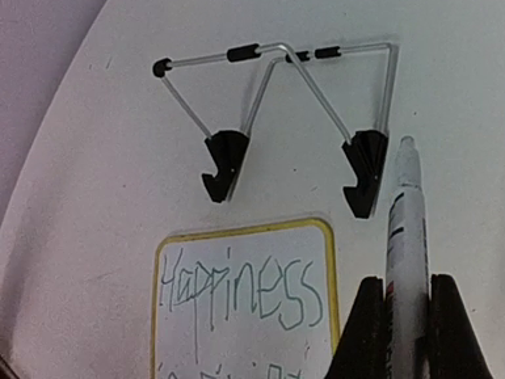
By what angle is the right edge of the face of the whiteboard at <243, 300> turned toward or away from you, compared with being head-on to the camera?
toward by 38 deg

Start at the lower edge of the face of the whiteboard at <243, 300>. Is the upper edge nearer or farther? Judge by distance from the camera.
farther

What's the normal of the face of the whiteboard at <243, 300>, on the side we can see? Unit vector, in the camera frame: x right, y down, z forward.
(-0.58, -0.33, -0.75)

